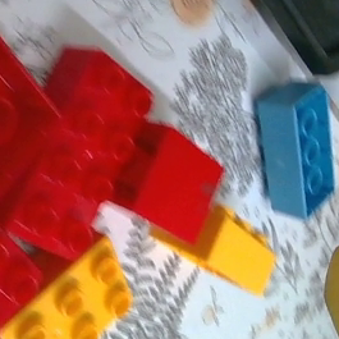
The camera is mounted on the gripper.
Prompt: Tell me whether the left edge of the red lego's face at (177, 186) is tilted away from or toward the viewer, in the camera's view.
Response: Toward the viewer

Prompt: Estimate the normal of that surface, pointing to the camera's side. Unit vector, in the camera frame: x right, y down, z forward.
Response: x=0.73, y=0.24, z=-0.65

